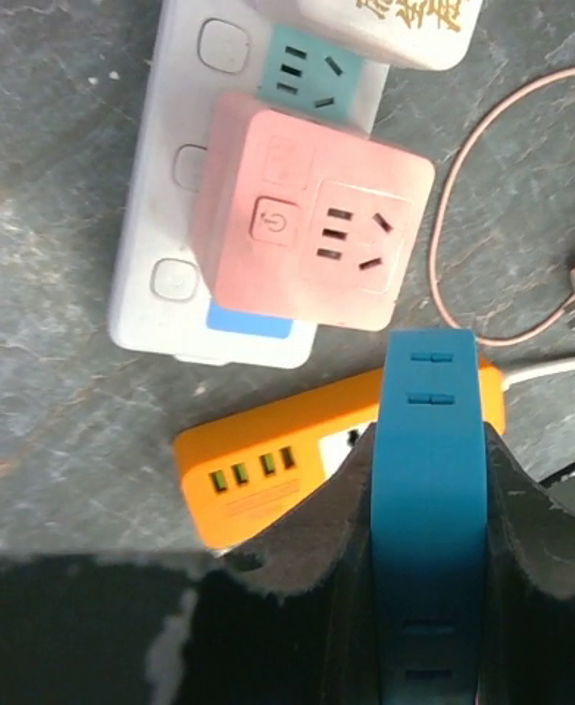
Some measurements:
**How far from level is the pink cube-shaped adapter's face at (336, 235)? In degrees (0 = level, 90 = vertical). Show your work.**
Normal (right, down, forward): x=0.24, y=0.41, z=-0.88
Up: x=0.23, y=0.39, z=-0.89
Result: 2°

